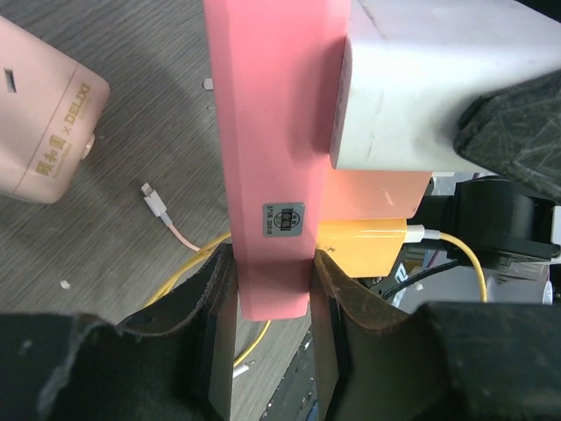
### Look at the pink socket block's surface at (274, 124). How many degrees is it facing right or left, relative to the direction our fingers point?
right by 3°

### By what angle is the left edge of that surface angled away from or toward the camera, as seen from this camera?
toward by 3°

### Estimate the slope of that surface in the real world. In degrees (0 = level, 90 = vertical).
55°

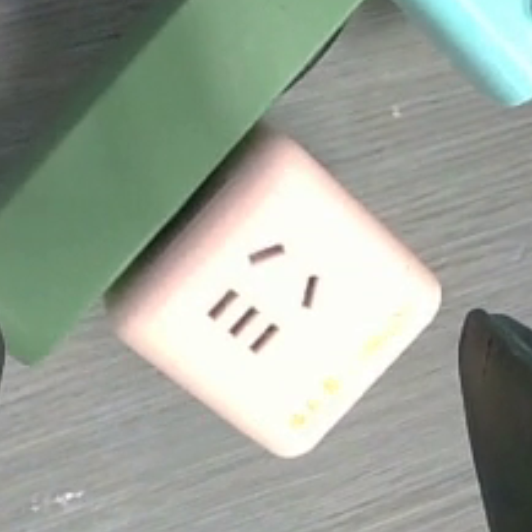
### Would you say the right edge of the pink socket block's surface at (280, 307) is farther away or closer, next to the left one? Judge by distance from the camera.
farther away

